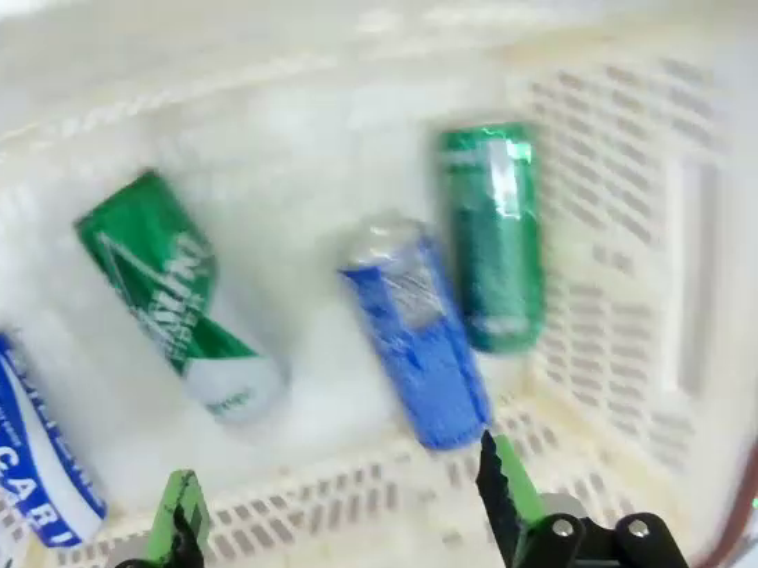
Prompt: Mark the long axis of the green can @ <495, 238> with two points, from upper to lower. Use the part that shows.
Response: <479, 124> and <505, 352>

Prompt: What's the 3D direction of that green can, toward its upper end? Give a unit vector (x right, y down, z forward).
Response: (-0.14, -0.98, -0.15)

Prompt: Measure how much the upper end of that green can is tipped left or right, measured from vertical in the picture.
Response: 6 degrees left.

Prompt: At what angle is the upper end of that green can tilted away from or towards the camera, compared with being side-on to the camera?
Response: 5 degrees towards.

